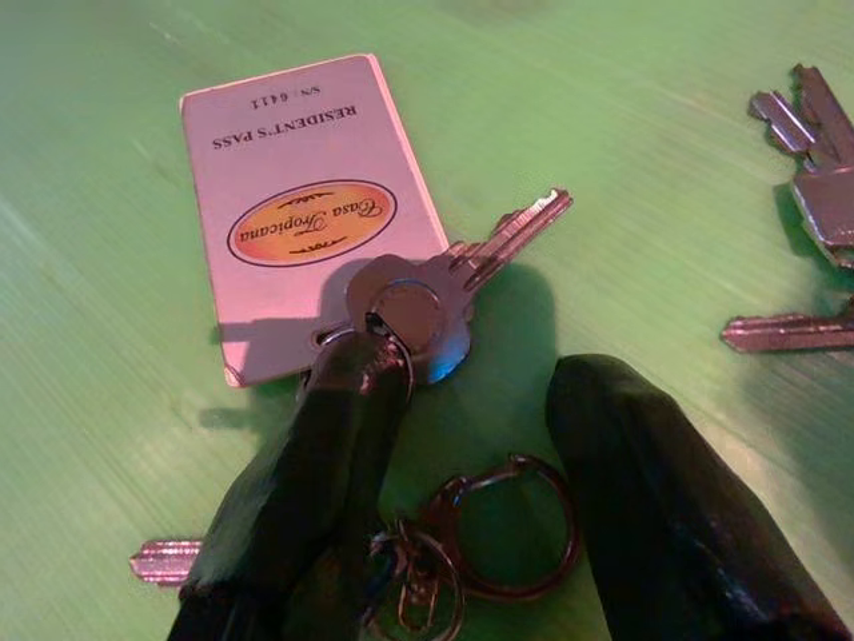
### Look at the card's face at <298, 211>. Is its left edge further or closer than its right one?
Further.

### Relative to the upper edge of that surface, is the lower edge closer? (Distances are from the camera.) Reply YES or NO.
YES

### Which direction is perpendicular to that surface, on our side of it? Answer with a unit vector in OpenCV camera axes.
[-0.09, -0.42, -0.90]

